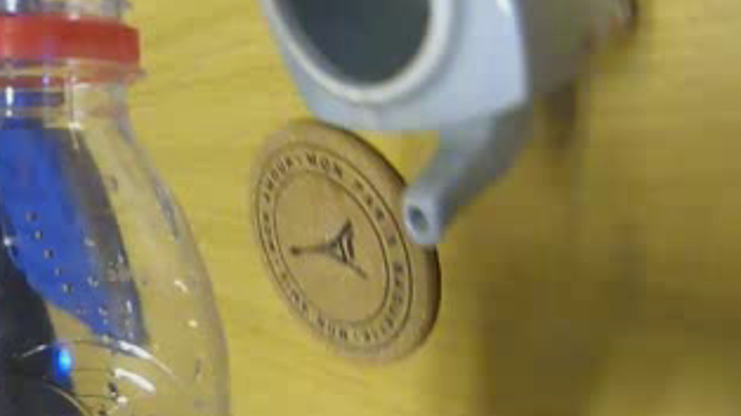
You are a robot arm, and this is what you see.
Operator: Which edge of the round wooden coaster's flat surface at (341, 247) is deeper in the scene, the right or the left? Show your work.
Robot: Normal (right, down, forward): [-0.72, 0.35, -0.59]
Result: the left edge
